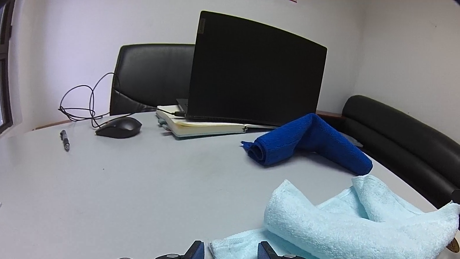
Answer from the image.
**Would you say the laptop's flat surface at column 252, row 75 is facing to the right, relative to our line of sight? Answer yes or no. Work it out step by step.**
Normal (right, down, forward): (0.34, 0.27, -0.90)
Result: Yes.

